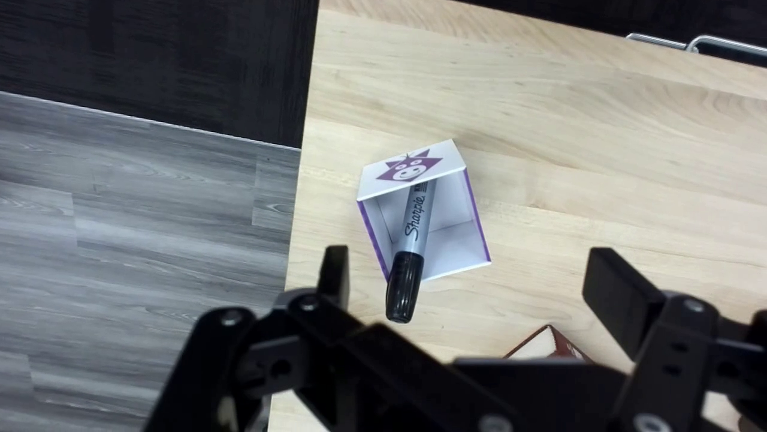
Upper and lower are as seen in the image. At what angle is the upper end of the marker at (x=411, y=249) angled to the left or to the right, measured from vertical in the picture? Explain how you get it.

Ends: upper (x=423, y=177); lower (x=398, y=322)
Result: To the right by 10°.

